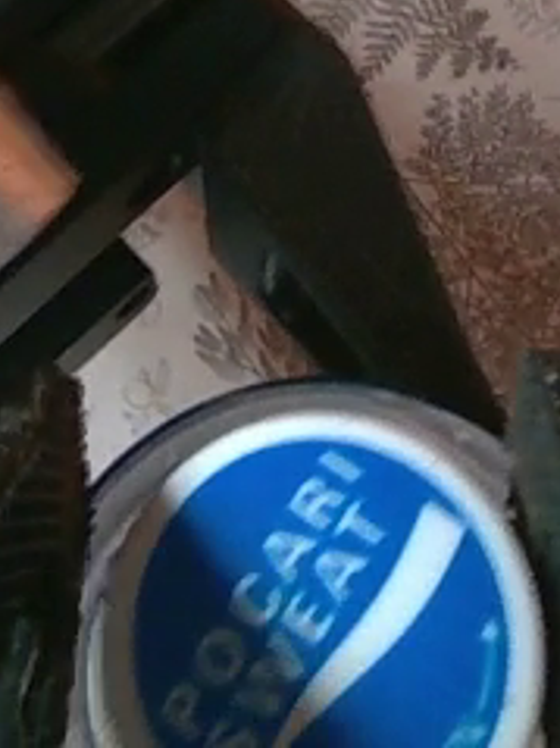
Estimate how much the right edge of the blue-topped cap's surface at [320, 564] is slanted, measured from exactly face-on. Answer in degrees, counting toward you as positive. 2
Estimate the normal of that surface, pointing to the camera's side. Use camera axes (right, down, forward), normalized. (-0.06, -0.02, -1.00)
